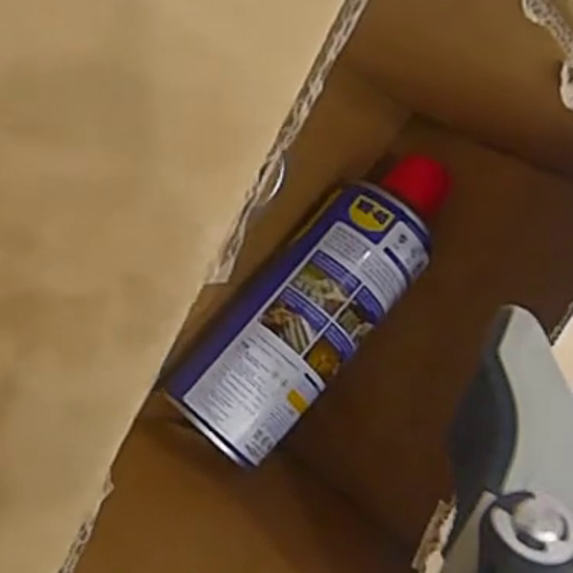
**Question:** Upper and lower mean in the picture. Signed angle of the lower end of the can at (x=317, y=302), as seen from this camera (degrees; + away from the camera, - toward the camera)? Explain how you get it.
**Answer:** Ends: lower (x=204, y=435); upper (x=437, y=161)
Axis, upper to lower (right, down, forward): (-0.63, 0.75, -0.22)
Result: -14

